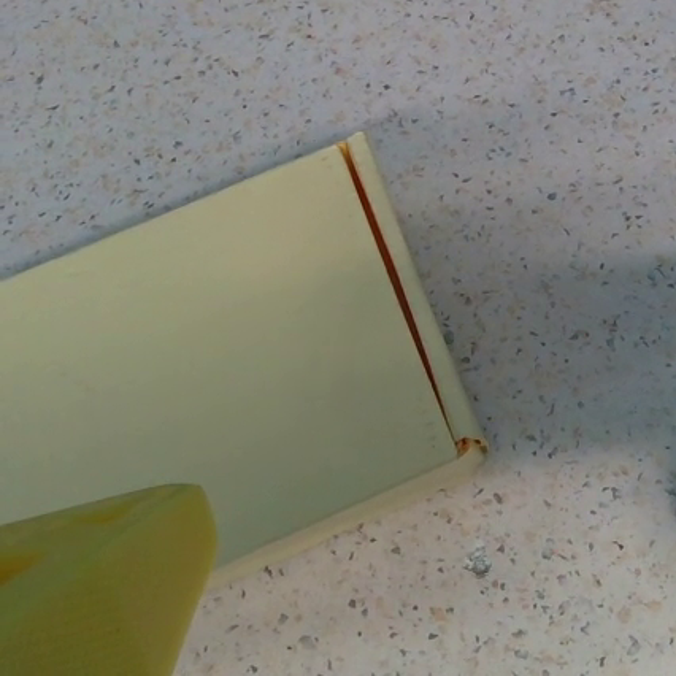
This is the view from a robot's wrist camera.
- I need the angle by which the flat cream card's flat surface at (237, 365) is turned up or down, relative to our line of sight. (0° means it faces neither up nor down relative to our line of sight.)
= 14° up
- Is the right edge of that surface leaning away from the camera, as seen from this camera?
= no
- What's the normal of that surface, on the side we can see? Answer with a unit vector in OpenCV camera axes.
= x=-0.31, y=-0.25, z=-0.92
